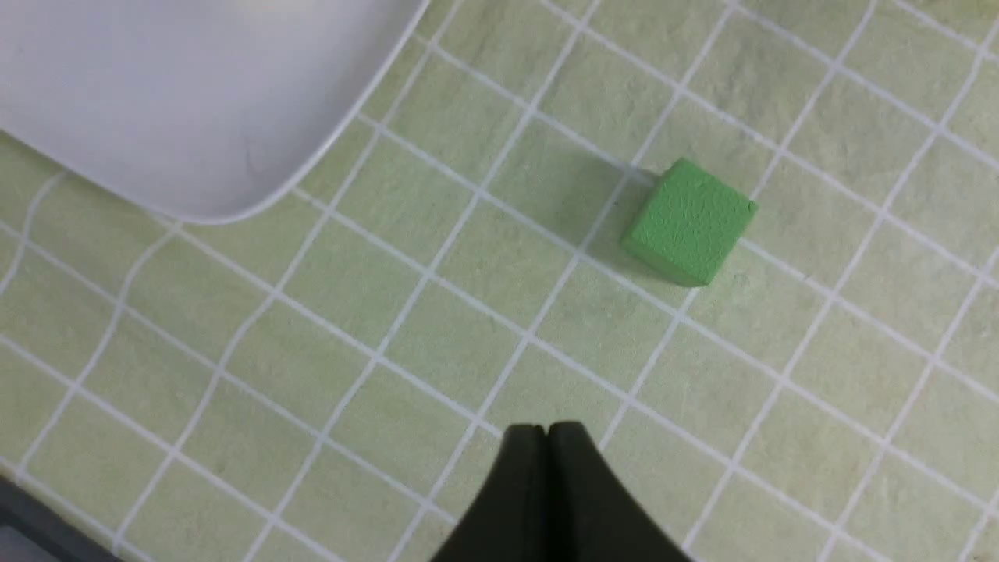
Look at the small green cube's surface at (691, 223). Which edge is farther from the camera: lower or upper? The upper edge.
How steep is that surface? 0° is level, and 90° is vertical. 0°.
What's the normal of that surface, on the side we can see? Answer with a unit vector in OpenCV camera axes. (-0.04, -0.07, -1.00)
